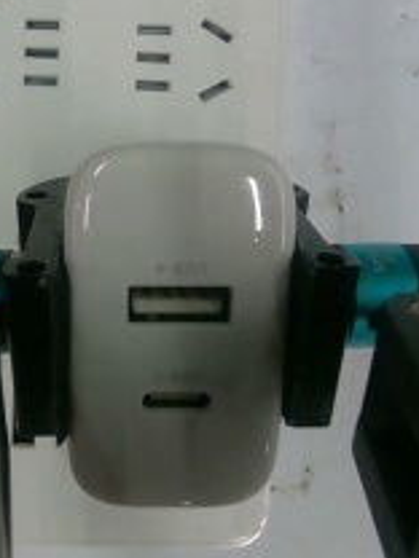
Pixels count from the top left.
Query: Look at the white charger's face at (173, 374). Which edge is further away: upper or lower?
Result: Lower
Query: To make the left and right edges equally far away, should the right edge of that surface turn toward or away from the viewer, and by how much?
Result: Turn it toward the viewer by 5 degrees
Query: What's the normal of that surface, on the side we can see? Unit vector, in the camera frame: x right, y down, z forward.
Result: x=0.15, y=0.25, z=-0.96
